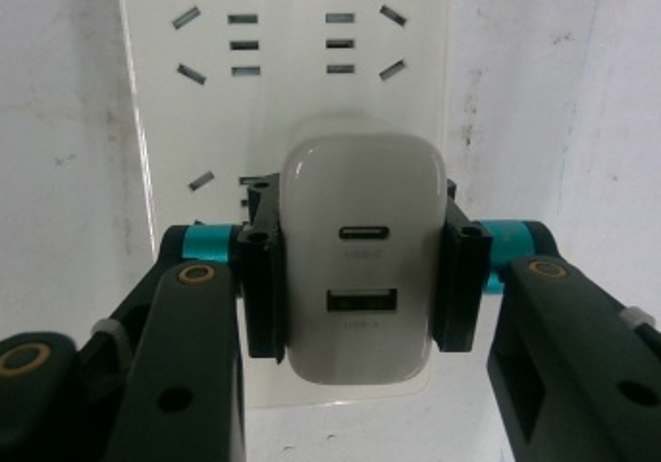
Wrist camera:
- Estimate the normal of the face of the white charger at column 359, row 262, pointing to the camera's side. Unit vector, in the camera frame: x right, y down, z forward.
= x=0.05, y=0.26, z=-0.96
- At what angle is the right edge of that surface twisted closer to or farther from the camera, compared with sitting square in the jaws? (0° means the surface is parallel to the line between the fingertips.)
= 0 deg
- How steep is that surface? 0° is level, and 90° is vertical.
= 5 deg
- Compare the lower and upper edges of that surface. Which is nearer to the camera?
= Upper
